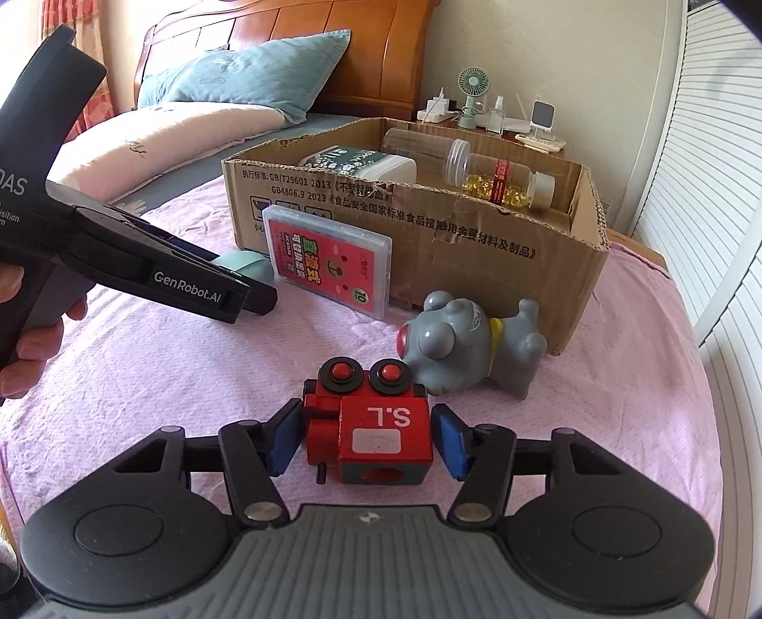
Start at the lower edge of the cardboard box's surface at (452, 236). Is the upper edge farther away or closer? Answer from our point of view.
closer
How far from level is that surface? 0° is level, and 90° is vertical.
88°
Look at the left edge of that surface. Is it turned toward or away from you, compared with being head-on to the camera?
away from me
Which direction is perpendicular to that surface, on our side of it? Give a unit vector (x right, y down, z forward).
x=-0.45, y=0.53, z=-0.72
